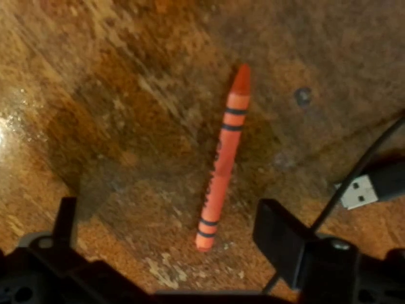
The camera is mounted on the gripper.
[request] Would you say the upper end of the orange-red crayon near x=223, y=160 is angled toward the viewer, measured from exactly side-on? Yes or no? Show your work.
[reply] Ends: upper x=247, y=64; lower x=201, y=251
Axis, lower to upper (right, down, forward): x=0.18, y=-0.92, z=-0.36
Result: Yes
